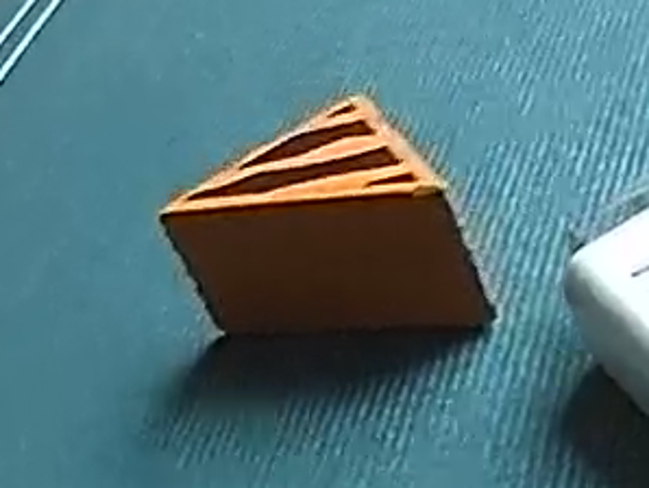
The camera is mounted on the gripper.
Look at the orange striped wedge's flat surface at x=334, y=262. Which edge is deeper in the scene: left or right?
The left edge
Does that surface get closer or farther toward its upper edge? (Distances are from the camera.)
Closer
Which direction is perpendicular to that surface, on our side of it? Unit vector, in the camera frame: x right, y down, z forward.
(-0.36, 0.65, -0.68)
